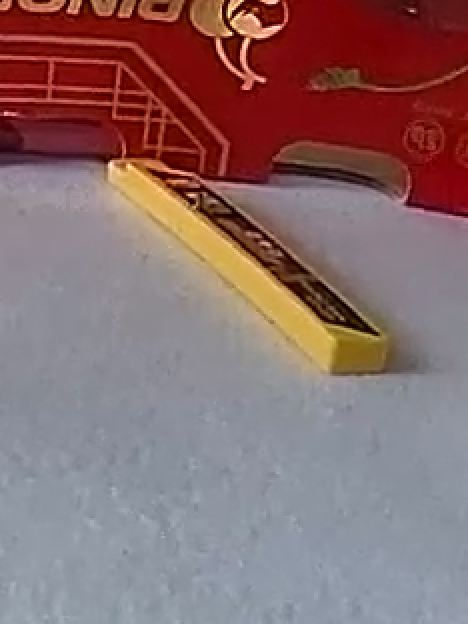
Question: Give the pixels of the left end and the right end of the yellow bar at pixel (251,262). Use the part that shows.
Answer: (115,158) and (380,373)

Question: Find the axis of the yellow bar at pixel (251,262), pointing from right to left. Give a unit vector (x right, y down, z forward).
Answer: [-0.50, -0.47, 0.73]

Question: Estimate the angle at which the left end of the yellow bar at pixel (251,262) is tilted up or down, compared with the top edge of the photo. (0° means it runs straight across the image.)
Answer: up by 39°

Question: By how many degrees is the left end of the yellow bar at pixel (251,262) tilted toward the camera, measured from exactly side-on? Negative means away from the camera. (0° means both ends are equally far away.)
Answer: -49

